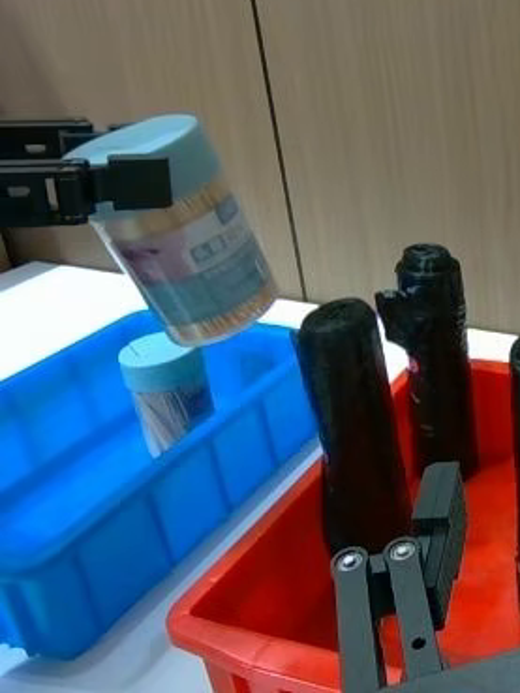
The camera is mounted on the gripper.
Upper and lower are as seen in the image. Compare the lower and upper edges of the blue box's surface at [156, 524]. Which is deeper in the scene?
The lower edge.
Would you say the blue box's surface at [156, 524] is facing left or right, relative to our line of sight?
Right.
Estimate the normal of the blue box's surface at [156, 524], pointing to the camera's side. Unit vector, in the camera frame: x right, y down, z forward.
[0.78, 0.21, -0.59]
